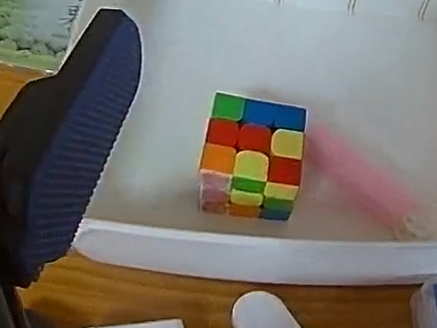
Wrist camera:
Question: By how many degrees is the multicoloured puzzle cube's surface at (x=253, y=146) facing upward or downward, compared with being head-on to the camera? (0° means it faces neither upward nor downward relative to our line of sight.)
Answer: Up by 29 degrees.

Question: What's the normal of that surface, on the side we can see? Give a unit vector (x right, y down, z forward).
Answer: [0.07, -0.46, -0.88]

